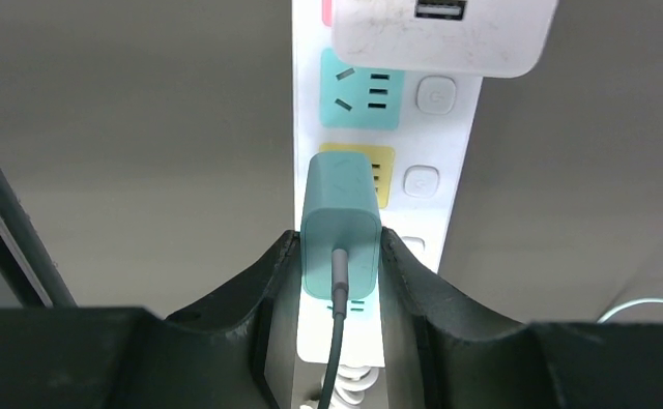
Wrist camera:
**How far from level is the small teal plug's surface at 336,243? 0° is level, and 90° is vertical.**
6 deg.

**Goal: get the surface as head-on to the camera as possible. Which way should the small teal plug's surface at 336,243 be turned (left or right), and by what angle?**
Turn it left by 1 deg.

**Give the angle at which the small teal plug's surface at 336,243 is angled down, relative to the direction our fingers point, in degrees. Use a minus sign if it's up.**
-23

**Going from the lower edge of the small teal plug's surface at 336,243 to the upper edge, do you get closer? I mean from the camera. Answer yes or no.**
Yes.

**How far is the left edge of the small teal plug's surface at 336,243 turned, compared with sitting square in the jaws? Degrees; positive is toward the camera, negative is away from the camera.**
2

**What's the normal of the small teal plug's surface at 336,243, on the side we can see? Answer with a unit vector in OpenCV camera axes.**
x=0.01, y=0.48, z=-0.88

